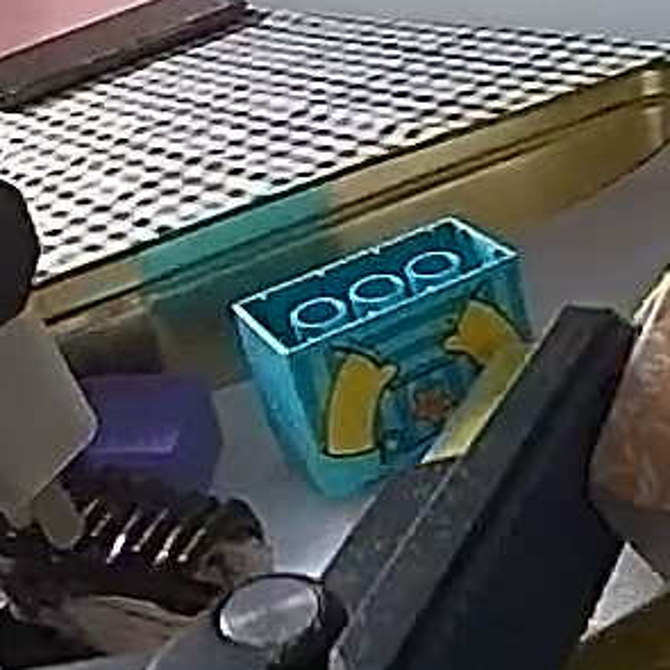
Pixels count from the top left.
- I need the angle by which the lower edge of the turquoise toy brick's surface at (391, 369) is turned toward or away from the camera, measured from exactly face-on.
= 14 deg away from the camera
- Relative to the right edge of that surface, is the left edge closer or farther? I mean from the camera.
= closer
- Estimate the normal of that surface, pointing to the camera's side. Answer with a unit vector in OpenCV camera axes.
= [0.39, 0.21, -0.89]
